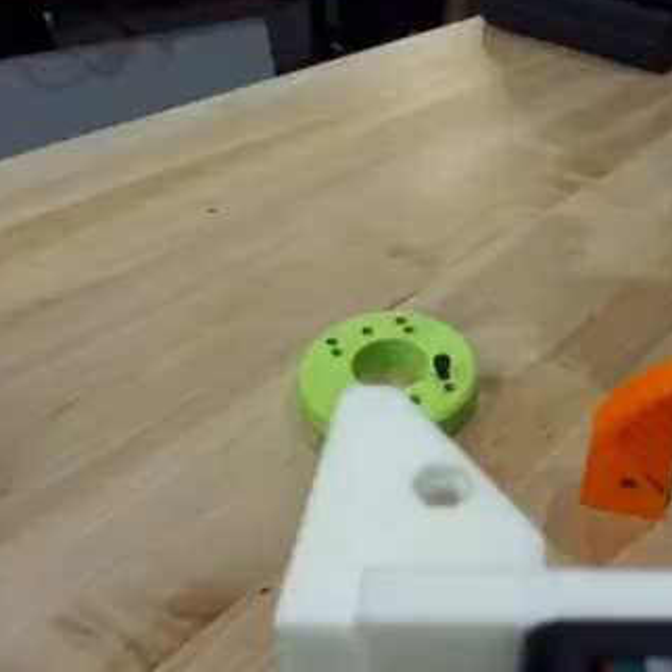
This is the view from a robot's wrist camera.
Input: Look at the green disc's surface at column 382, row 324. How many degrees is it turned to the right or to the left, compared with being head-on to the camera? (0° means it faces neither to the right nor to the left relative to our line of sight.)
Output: 4° left.
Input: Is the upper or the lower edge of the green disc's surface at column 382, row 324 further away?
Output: Upper.
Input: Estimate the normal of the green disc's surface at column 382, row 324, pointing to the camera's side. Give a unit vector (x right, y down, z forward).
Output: [-0.09, -0.75, -0.65]
